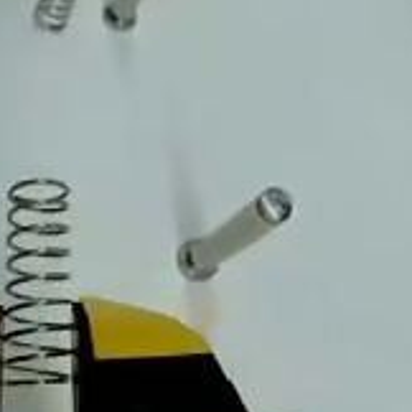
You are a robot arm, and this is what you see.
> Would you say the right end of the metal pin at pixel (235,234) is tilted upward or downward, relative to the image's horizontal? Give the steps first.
Ends: right (288,194); left (181,272)
Result: Up.
